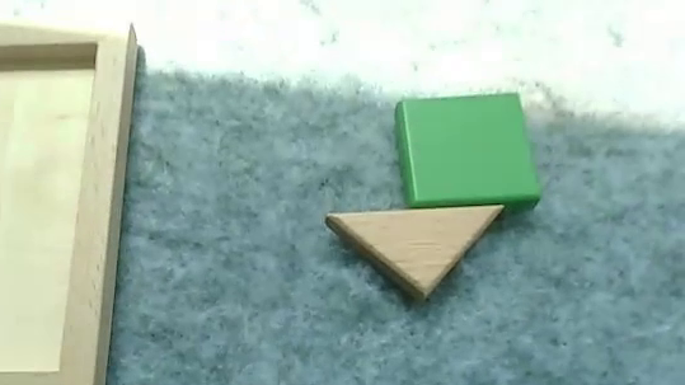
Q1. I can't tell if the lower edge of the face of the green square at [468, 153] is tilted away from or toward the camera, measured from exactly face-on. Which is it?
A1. toward the camera

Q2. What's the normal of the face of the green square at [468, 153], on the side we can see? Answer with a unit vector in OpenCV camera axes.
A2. x=0.04, y=-0.47, z=-0.88

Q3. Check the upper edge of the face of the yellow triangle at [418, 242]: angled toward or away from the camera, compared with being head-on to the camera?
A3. away from the camera

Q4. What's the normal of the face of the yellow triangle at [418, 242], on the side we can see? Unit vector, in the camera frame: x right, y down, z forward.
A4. x=0.07, y=-0.47, z=-0.88

